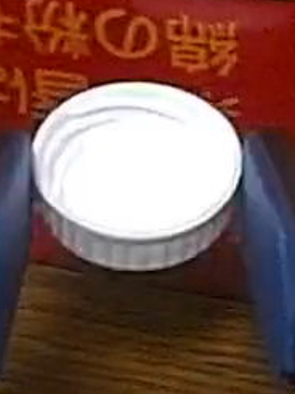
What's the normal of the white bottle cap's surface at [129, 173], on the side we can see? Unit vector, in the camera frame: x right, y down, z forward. [-0.03, -0.50, -0.86]
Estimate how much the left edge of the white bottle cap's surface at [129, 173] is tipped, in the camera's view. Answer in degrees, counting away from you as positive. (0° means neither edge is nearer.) 3
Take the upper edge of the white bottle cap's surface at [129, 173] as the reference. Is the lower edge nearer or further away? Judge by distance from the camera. Nearer.
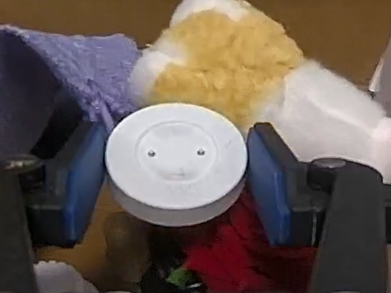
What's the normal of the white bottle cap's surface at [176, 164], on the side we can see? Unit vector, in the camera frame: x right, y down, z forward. [0.05, -0.62, -0.79]
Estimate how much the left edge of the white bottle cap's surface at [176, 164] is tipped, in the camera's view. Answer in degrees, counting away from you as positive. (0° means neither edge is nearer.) -2
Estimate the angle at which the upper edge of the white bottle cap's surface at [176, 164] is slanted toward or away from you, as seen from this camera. 36° away.
